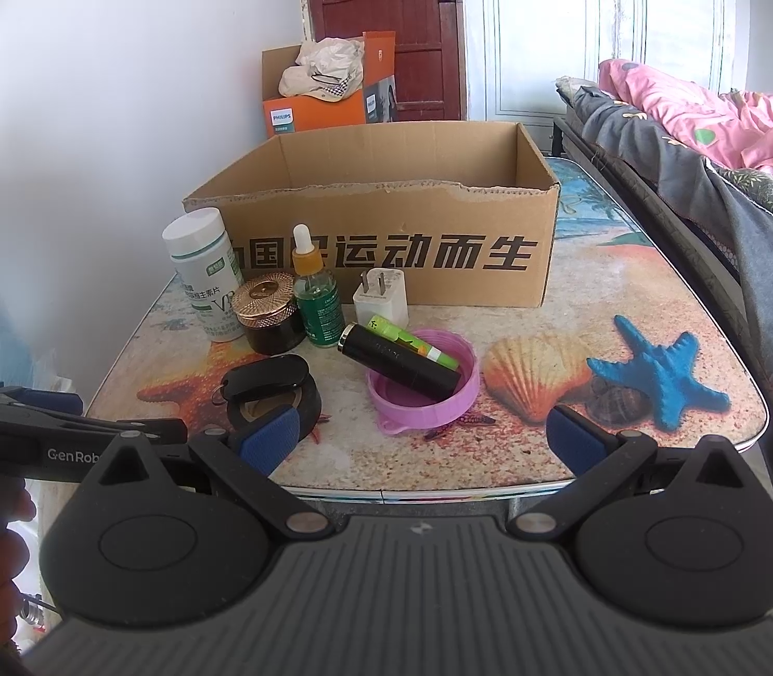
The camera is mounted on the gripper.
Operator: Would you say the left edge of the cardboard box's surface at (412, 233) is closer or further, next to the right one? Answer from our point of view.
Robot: Further
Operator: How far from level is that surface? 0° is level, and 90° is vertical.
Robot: 88 degrees
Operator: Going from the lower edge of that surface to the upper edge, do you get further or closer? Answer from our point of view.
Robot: Closer
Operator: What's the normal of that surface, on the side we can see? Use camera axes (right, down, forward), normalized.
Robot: (-0.17, 0.72, -0.68)
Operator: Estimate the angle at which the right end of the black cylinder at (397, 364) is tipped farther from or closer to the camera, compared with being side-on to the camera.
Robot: Closer by 7 degrees
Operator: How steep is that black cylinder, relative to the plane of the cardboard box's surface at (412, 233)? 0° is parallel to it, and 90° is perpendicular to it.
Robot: 17 degrees
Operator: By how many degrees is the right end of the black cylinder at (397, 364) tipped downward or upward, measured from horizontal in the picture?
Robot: Down by 27 degrees
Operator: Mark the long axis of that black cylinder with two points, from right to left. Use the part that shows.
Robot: (453, 392) and (341, 334)
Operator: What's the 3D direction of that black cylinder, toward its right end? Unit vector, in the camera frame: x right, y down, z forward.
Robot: (0.88, 0.45, -0.17)
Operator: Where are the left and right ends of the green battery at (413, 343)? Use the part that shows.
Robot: (369, 320) and (458, 366)
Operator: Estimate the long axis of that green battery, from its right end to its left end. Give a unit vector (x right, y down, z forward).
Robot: (-0.87, -0.46, 0.16)
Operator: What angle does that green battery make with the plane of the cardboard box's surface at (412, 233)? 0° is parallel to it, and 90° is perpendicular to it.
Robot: 17 degrees
